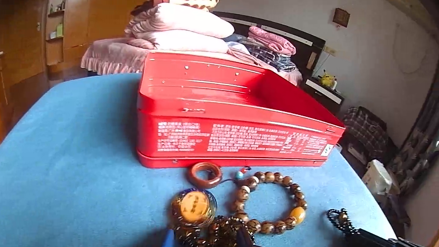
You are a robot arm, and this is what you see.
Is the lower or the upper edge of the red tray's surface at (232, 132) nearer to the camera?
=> The upper edge
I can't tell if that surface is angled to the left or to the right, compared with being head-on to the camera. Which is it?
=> To the right
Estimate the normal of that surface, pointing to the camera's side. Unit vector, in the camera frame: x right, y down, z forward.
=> (0.28, 0.51, -0.81)
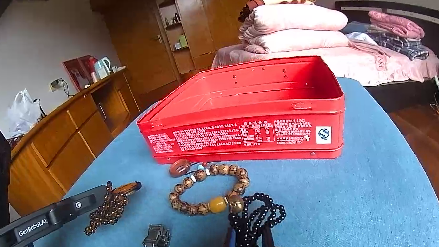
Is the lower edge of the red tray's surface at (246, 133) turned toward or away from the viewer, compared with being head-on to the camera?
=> Away from the viewer
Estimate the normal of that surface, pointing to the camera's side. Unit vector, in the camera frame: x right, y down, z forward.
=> (-0.31, 0.48, -0.82)
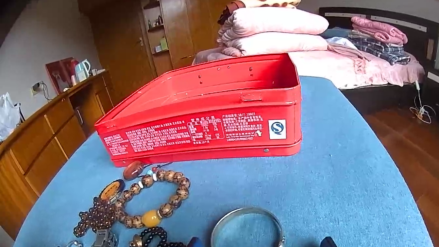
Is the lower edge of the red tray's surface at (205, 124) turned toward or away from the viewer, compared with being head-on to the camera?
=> Away from the viewer
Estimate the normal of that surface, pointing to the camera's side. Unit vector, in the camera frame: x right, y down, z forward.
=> (-0.24, 0.45, -0.86)
